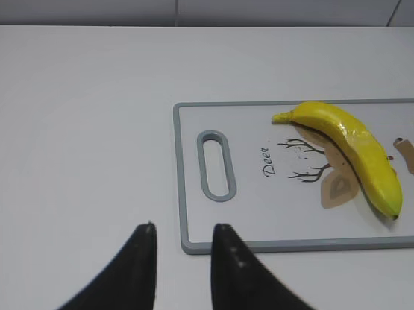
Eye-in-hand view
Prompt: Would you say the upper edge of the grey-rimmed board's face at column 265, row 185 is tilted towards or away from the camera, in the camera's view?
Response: Away.

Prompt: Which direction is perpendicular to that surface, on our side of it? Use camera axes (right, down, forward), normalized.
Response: [0.06, -0.66, -0.75]

